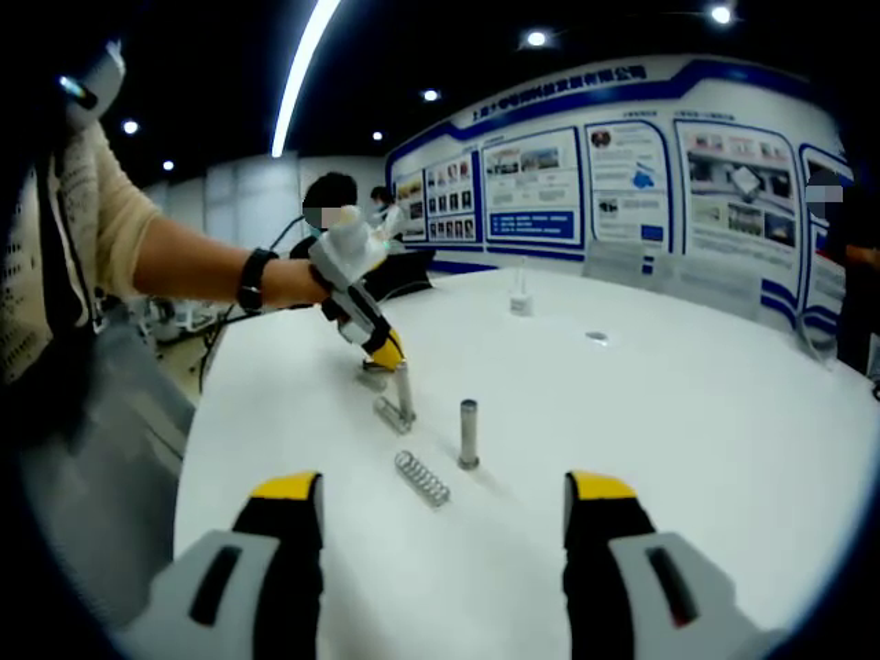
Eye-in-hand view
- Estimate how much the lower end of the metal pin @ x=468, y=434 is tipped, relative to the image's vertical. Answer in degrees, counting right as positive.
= 0
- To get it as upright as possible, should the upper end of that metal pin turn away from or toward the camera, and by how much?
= 0°.
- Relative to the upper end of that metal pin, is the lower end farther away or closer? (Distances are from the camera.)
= Farther away.
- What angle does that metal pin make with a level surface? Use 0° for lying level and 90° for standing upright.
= 90°.
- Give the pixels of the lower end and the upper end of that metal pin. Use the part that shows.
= x=468, y=469 and x=468, y=399
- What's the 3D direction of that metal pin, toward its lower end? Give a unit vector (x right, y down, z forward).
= [0.05, 0.94, 0.33]
